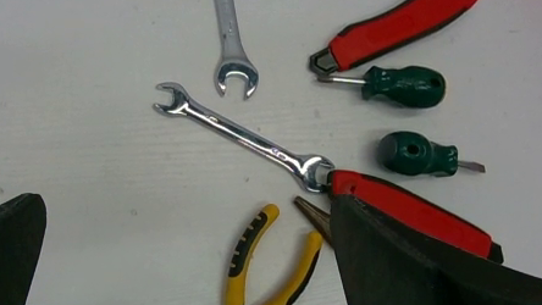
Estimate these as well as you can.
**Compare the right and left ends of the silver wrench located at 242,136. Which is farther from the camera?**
The right end

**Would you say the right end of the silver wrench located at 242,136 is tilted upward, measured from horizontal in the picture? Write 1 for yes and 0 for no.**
0

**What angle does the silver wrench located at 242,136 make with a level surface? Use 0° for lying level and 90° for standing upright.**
0 deg

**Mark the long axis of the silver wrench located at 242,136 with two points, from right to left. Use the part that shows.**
332,182 and 154,90

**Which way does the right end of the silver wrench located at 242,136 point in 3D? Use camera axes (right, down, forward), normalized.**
[0.87, 0.45, 0.21]

